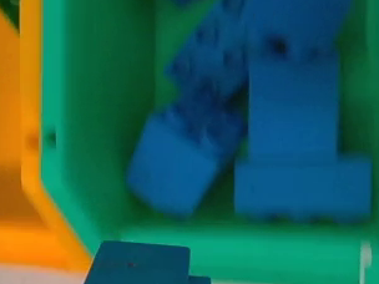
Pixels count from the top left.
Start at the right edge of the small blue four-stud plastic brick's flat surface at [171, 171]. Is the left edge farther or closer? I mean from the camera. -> farther
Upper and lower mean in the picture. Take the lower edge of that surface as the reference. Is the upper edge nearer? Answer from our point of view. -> yes
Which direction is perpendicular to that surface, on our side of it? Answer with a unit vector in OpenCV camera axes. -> x=-0.38, y=0.26, z=-0.89
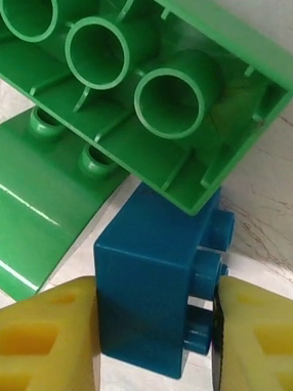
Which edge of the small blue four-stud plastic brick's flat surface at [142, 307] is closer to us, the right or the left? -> right
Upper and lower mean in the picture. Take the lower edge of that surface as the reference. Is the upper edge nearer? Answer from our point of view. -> yes
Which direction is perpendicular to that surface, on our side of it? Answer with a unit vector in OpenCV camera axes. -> x=-0.29, y=0.50, z=-0.82
